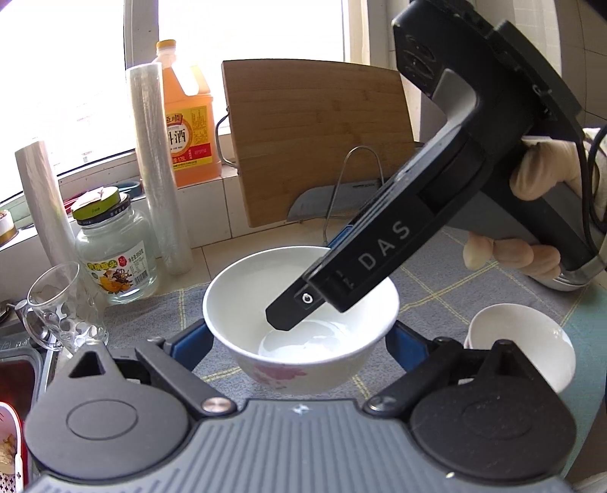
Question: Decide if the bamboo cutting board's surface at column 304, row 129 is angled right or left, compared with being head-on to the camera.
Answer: right

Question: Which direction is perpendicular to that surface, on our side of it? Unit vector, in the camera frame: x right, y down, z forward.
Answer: (0.45, 0.13, -0.88)

